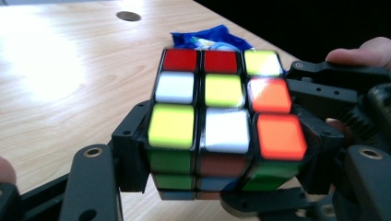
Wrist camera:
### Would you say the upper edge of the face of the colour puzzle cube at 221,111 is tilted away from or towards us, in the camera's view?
Away from us

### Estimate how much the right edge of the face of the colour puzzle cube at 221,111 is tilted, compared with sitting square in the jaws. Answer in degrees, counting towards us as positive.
-3

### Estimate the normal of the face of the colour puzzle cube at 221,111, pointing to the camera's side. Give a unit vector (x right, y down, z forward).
[0.05, -0.53, -0.84]

